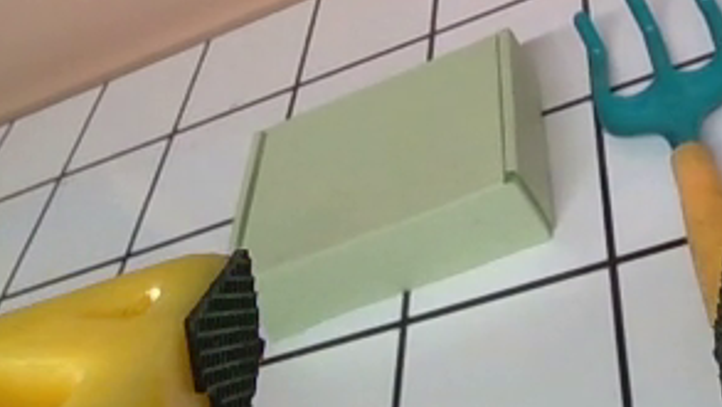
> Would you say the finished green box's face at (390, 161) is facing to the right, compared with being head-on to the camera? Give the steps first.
Normal (right, down, forward): [-0.52, -0.59, -0.62]
Result: No.
